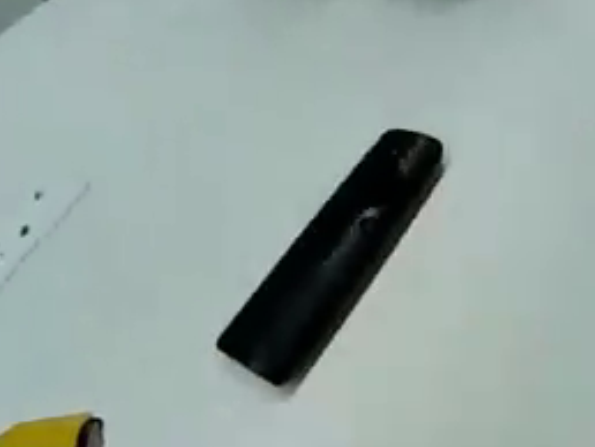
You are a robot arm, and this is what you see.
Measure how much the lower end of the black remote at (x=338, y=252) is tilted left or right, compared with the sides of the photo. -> 37° left
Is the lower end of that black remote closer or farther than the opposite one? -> closer
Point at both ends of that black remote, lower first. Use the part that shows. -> (x=248, y=371) and (x=427, y=133)
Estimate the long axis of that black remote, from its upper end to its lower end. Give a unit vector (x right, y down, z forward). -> x=-0.59, y=0.72, z=-0.36
